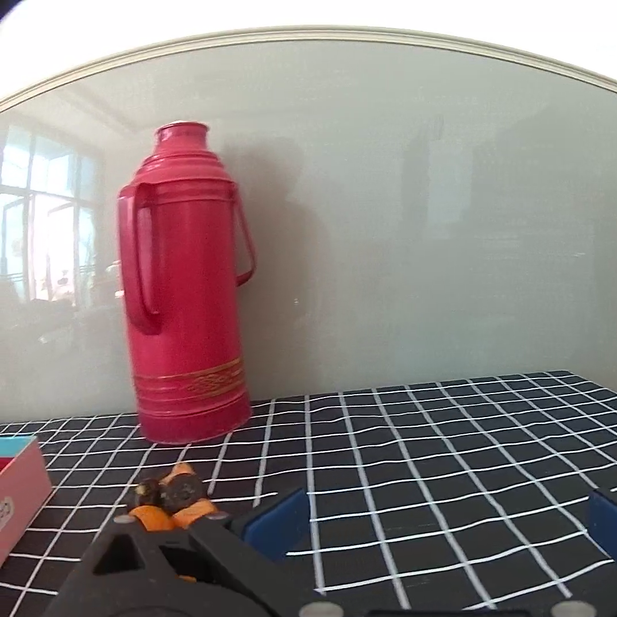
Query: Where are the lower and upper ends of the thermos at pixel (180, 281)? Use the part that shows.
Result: (197, 441) and (188, 121)
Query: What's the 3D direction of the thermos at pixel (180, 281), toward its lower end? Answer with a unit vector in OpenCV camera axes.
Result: (0.02, 0.99, 0.12)
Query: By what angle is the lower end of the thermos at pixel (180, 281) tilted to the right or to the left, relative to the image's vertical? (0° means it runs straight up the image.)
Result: 1 degree to the right
